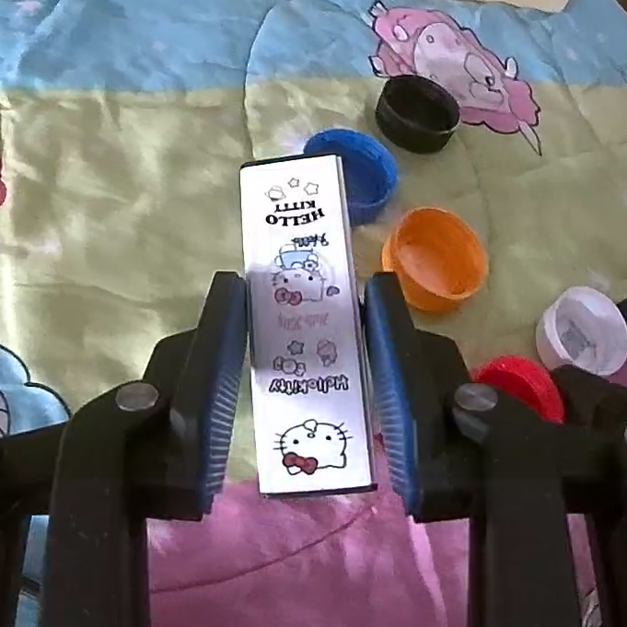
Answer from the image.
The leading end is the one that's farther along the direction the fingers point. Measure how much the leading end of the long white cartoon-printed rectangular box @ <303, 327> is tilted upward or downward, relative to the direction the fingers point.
up by 46 degrees
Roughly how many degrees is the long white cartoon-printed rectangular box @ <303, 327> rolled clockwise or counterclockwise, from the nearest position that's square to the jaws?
CCW by 5 degrees
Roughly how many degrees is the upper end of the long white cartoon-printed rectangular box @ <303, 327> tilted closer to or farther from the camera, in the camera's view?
farther by 11 degrees
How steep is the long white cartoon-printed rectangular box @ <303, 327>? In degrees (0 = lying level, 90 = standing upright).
12 degrees
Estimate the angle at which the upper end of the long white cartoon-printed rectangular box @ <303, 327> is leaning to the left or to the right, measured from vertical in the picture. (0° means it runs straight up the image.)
left by 4 degrees
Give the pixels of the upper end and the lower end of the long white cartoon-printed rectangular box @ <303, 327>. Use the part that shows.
<293, 156> and <314, 495>
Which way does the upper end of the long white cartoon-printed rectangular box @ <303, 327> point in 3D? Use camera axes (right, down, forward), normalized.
[-0.07, -0.98, 0.19]
